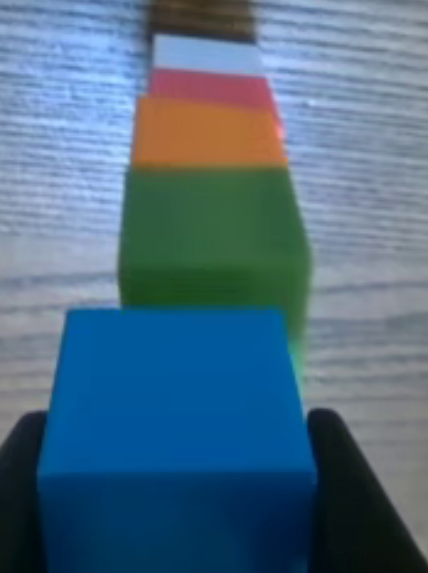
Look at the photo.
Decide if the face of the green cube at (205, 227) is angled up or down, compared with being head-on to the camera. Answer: Up
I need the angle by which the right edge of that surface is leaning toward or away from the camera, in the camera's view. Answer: 2° away
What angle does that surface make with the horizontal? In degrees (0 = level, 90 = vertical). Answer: 82°
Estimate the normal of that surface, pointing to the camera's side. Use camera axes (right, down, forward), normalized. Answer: x=0.03, y=-0.72, z=-0.69
